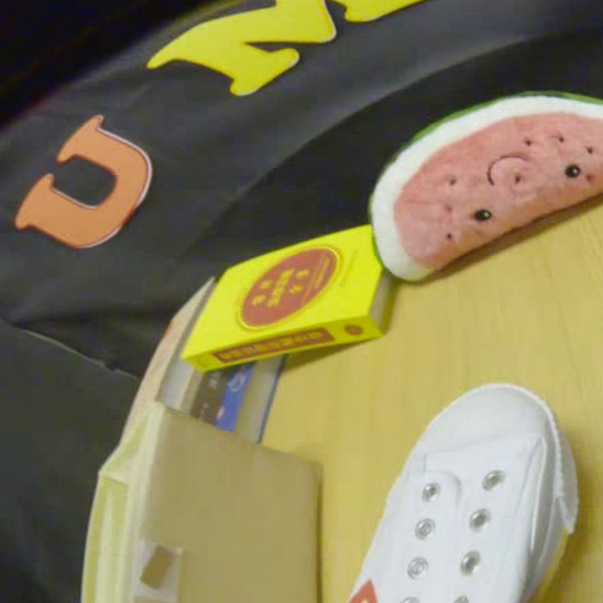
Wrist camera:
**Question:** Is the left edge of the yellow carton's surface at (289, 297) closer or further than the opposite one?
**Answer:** Further.

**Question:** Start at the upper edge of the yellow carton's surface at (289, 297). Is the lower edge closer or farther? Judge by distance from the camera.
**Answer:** Closer.

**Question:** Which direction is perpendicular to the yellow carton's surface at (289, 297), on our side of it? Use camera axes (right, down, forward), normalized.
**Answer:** [-0.55, -0.61, -0.57]

